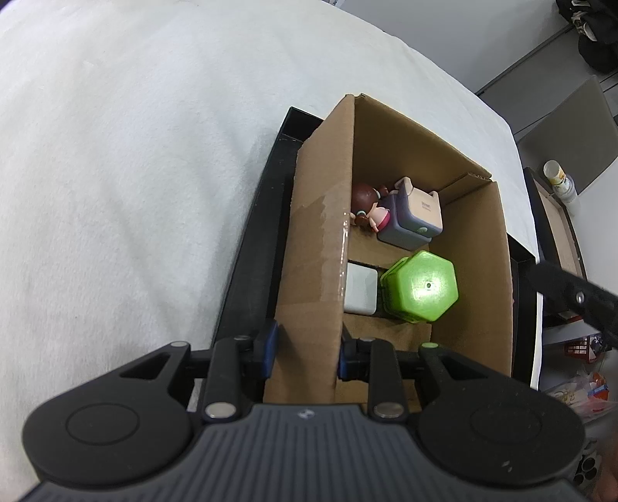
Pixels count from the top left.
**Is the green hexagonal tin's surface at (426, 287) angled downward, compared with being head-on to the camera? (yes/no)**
no

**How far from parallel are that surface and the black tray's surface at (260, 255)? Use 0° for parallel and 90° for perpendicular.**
20°

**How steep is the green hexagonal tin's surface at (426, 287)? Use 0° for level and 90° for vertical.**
18°

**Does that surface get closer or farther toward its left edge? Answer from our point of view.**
closer

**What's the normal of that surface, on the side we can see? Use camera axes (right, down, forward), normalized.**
x=0.10, y=-0.25, z=-0.96

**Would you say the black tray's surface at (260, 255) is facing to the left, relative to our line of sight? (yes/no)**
no

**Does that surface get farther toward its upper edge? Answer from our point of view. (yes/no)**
yes

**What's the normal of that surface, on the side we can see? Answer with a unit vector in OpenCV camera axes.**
x=0.43, y=-0.27, z=-0.86

